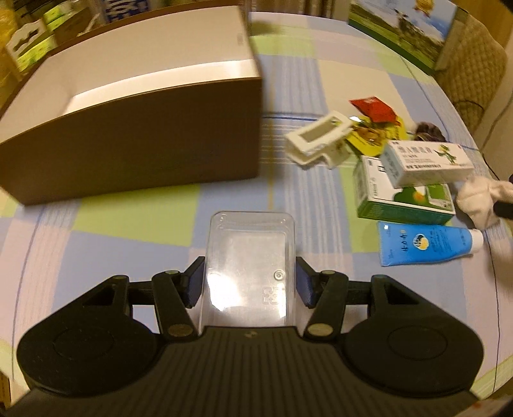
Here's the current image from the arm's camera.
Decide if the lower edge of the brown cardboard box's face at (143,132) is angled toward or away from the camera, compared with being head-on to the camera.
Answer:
Away
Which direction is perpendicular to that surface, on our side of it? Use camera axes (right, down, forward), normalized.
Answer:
x=0.12, y=0.89, z=-0.44
